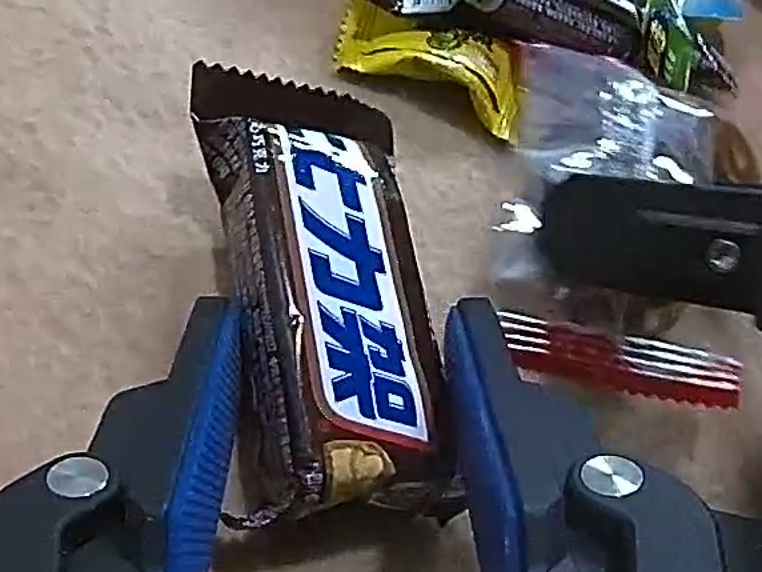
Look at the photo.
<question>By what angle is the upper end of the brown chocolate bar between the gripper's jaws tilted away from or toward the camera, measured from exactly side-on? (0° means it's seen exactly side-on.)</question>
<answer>26 deg away.</answer>
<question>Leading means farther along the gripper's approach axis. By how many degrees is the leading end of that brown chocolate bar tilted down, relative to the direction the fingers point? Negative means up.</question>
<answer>-38</answer>
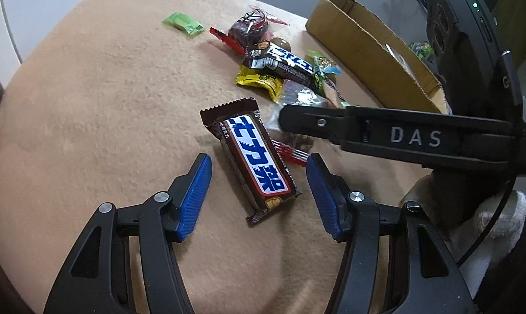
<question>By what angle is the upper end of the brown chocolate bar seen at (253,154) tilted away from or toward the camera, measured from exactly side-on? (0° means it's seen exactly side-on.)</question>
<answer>5 deg away.</answer>
